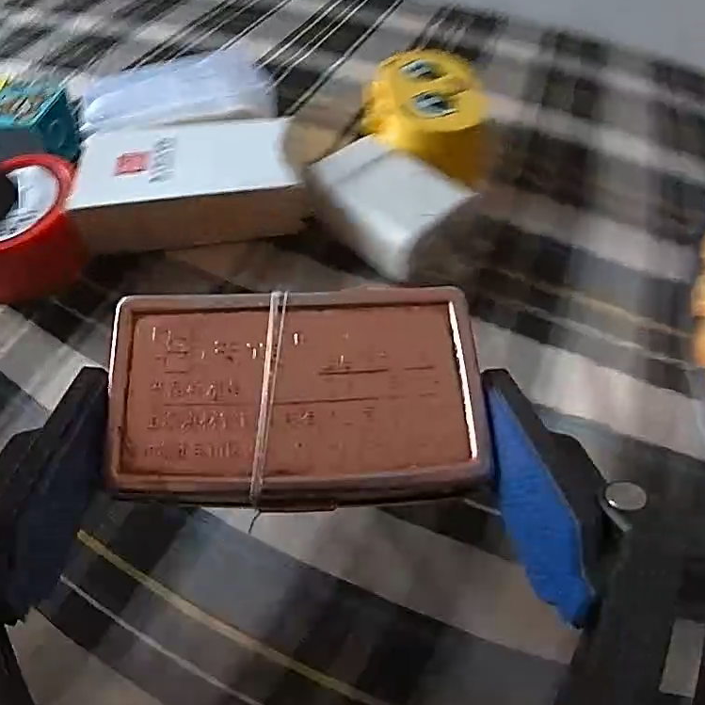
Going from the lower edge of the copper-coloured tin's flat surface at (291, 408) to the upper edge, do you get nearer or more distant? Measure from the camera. more distant
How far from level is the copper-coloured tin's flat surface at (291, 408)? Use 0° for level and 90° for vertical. 11 degrees
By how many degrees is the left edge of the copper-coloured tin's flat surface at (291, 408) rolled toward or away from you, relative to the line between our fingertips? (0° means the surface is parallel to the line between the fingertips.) 2 degrees away
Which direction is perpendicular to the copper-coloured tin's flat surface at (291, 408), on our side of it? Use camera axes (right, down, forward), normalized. [0.06, -0.39, -0.92]
